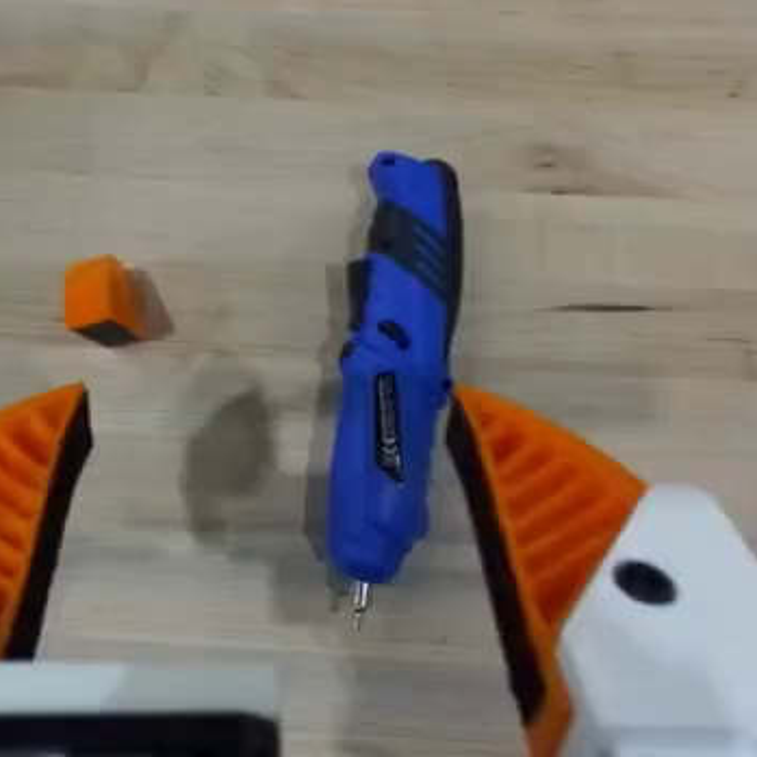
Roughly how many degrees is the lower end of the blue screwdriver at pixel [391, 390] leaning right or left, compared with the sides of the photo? 7° left
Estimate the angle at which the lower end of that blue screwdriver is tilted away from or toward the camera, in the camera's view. 5° toward
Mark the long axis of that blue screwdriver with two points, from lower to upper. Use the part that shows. [360, 628] and [422, 155]
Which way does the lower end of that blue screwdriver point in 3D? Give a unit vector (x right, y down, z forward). x=-0.13, y=0.99, z=-0.09
